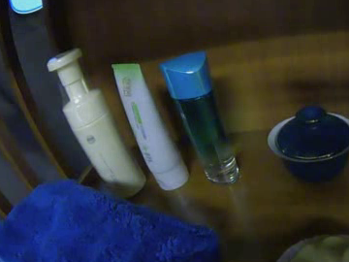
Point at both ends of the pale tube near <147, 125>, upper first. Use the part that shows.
<123, 61> and <178, 187>
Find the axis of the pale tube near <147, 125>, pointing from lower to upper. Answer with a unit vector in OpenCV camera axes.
[-0.35, -0.87, -0.35]
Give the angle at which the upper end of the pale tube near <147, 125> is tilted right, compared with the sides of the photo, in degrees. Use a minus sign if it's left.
-23
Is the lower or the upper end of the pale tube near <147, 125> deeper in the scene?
Lower.
